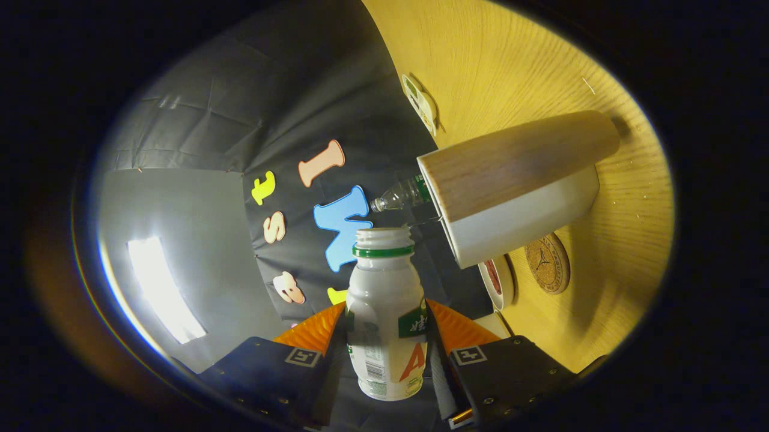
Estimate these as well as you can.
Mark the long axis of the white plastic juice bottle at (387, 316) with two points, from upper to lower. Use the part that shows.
(382, 228) and (393, 400)
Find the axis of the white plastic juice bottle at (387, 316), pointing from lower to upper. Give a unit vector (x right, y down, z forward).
x=-0.04, y=-0.98, z=0.18
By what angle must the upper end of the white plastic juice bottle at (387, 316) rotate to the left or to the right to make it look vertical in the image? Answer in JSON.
{"turn": "right", "degrees": 4}
